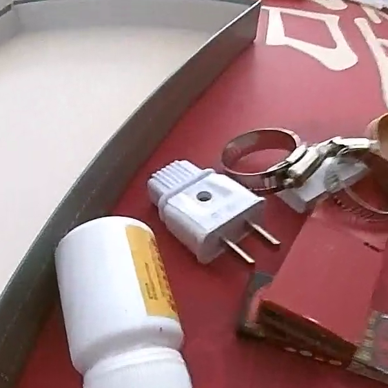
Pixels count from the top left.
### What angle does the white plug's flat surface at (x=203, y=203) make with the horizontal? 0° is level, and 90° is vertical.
6 deg

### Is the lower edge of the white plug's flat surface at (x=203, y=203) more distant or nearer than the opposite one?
Nearer

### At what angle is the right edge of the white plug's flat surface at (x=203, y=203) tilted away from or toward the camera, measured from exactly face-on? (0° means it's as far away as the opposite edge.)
5 deg toward

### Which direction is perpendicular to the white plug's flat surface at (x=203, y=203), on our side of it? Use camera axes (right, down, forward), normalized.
(-0.08, -0.71, -0.69)

